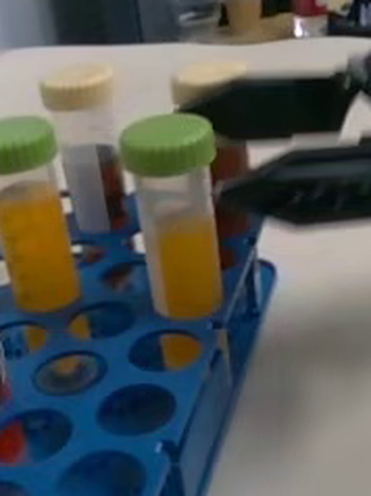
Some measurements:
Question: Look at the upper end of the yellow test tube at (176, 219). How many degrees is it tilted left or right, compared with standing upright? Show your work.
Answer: Ends: upper (161, 116); lower (191, 319)
Axis, lower to upper (right, down, forward): (-0.12, -0.85, -0.52)
Up: (-0.11, -0.88, -0.47)
Result: left by 1°

